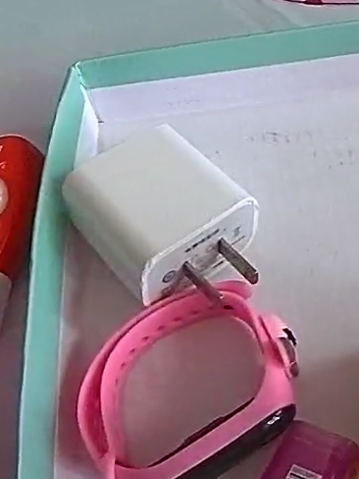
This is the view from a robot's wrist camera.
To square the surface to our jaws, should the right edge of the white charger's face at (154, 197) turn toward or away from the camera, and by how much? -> Turn it 8 degrees away from the camera
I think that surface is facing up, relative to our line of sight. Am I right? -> Yes
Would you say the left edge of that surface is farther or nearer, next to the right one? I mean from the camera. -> Farther
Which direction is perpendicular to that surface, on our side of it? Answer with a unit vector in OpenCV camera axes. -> (-0.13, -0.55, -0.83)
